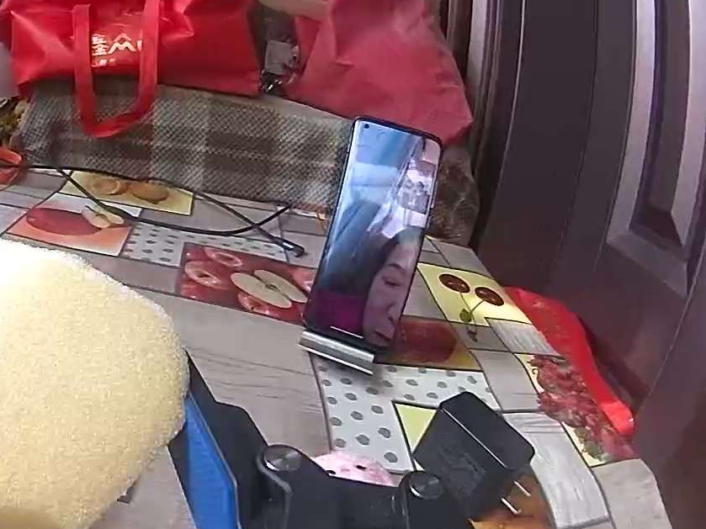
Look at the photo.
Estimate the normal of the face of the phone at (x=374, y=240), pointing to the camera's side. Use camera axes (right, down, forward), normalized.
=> [0.07, -0.04, -1.00]
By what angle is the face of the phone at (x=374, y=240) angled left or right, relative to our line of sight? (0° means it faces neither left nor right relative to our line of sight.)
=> 6 degrees right
